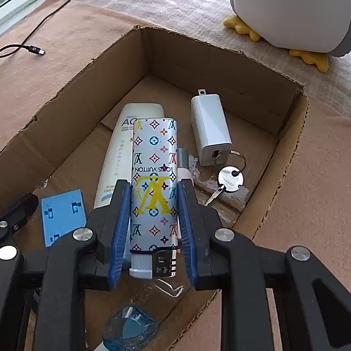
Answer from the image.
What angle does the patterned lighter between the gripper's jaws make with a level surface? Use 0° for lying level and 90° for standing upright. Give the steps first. Ends: upper (156, 118); lower (152, 278)
Axis, lower to upper (right, down, forward): (0.00, -0.98, 0.18)
Up: (-0.02, -0.37, -0.93)
Result: 11°
